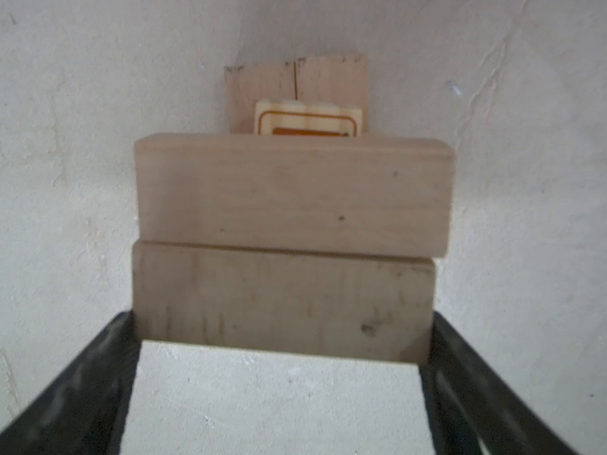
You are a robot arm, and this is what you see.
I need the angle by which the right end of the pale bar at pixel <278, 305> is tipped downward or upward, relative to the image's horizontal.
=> 5 degrees down
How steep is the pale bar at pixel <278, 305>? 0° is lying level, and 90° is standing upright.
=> 0 degrees
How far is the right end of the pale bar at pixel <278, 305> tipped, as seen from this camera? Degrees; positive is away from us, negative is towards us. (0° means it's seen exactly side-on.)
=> -3
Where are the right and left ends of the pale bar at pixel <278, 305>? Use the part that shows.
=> <438, 319> and <123, 291>
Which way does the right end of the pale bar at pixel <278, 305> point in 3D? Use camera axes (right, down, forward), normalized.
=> (1.00, 0.06, 0.01)
